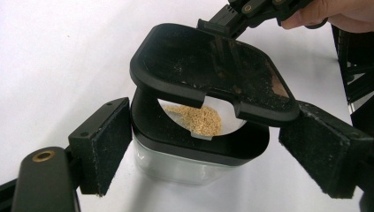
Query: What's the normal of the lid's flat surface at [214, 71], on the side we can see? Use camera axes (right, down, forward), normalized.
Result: x=0.22, y=-0.64, z=-0.73
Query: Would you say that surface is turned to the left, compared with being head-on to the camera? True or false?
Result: False.
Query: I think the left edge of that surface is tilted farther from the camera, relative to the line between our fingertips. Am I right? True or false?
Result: False.
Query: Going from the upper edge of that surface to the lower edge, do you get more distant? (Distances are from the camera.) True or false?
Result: False.
